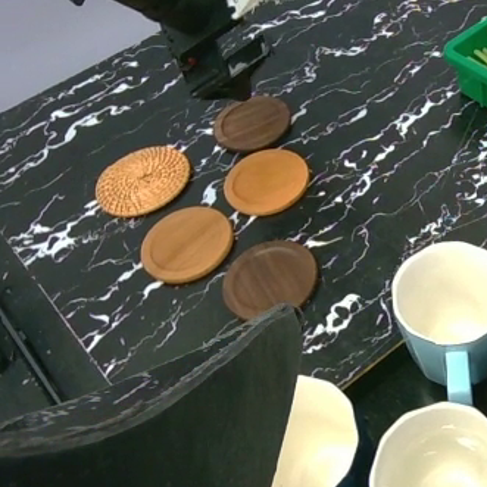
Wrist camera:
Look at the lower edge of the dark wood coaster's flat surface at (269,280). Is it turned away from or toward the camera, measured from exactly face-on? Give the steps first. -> Normal (right, down, forward): [-0.36, -0.57, -0.74]
Result: Toward
